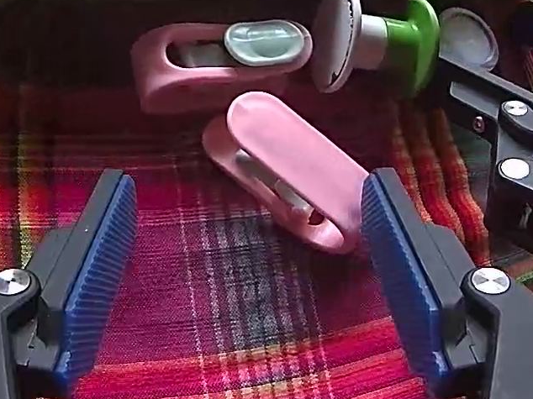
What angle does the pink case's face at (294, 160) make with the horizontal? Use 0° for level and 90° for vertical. 3 degrees
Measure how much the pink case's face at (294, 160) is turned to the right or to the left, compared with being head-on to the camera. to the right by 23 degrees
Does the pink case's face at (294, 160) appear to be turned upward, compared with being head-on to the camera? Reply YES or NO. YES
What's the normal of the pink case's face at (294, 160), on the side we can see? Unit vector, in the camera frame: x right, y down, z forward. (0.32, -0.23, -0.92)
